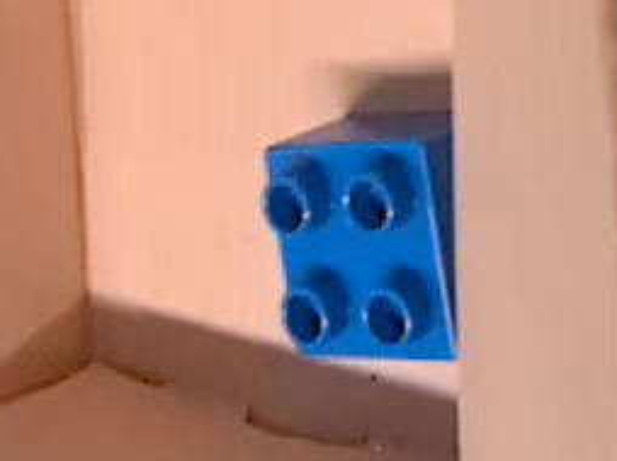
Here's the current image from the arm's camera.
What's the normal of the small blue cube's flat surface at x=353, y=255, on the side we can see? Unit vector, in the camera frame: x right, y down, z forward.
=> [-0.64, 0.26, -0.73]
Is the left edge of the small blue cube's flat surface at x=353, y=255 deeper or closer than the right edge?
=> Deeper
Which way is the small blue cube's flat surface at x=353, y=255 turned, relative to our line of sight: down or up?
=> Down
